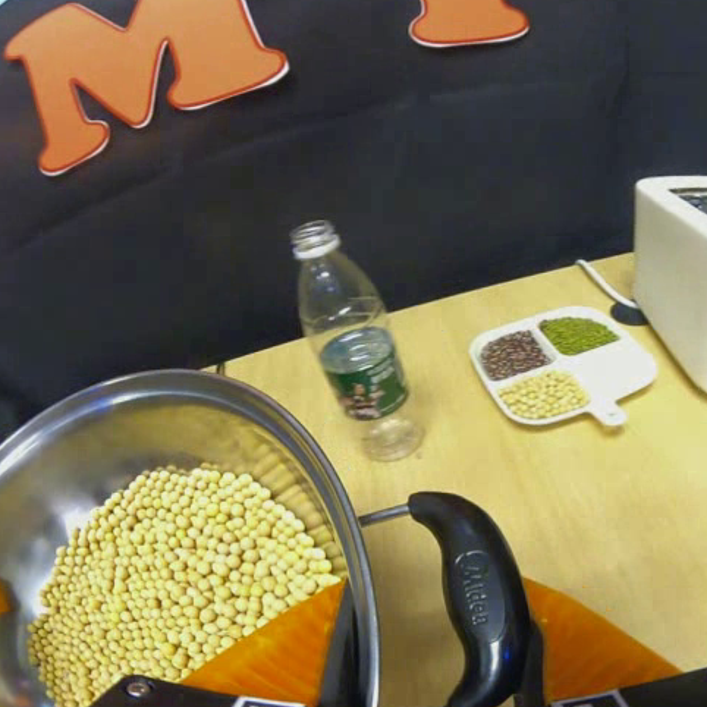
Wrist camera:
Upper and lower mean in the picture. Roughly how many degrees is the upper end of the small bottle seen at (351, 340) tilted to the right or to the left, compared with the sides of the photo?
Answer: 22 degrees to the left.
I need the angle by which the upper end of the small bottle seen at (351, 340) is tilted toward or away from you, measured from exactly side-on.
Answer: 27 degrees toward me.
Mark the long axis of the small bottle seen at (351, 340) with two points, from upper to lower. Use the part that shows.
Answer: (305, 223) and (401, 457)
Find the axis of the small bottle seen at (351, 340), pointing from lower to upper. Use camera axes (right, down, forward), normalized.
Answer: [-0.31, -0.84, -0.44]
